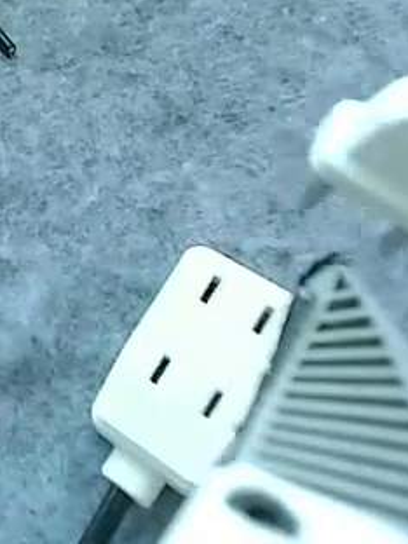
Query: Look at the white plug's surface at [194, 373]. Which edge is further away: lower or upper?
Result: The upper edge.
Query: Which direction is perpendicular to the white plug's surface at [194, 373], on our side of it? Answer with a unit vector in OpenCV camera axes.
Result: (0.06, -0.30, -0.95)
